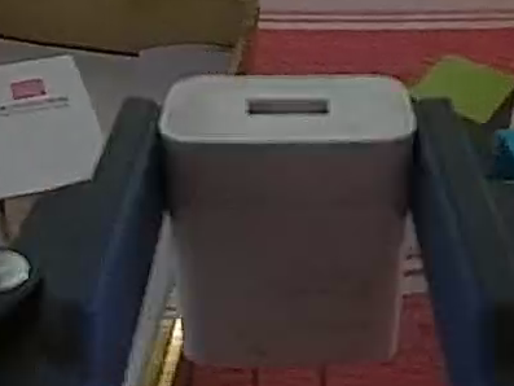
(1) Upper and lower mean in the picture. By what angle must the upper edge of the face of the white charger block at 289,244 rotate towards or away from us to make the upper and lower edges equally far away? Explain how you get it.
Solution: Normal (right, down, forward): x=-0.03, y=0.55, z=-0.84
Result: turn it 37 degrees away from us
